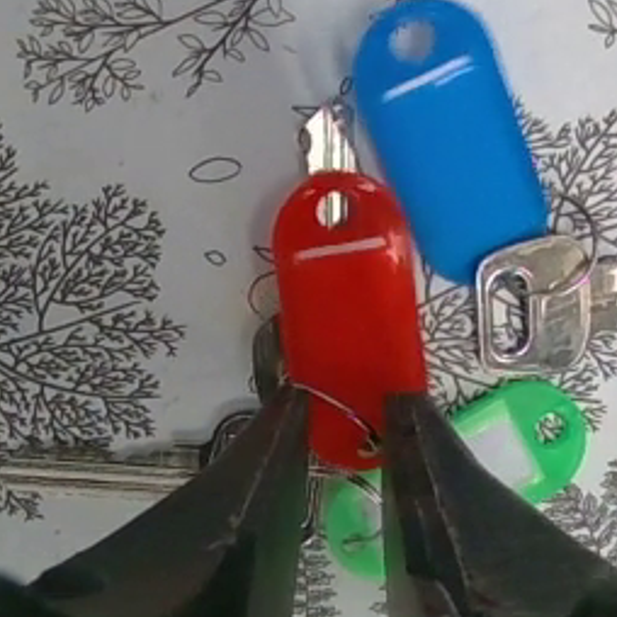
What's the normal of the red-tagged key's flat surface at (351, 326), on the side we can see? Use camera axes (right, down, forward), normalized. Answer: x=-0.02, y=0.25, z=-0.97
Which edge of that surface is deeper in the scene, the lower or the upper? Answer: the lower edge
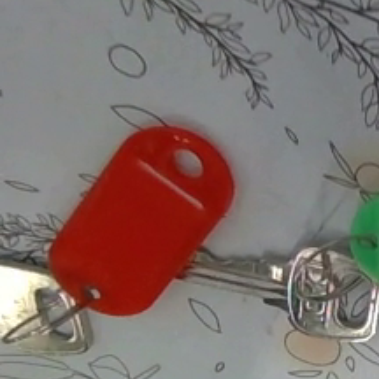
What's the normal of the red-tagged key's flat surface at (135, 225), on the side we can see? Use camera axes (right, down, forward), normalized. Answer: x=-0.39, y=0.33, z=-0.86
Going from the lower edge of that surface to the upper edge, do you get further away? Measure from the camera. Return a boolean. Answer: false
